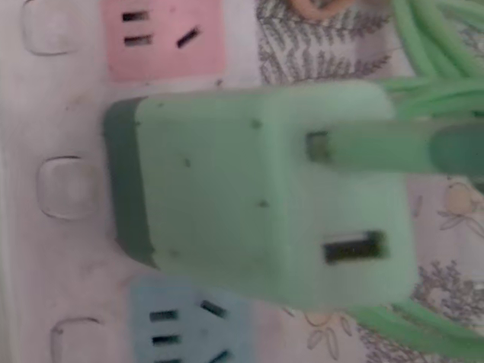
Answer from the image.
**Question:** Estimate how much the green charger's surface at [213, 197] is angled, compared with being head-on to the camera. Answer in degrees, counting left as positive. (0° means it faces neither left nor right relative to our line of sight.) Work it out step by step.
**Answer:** Normal (right, down, forward): [-0.69, 0.13, -0.72]
Result: 46

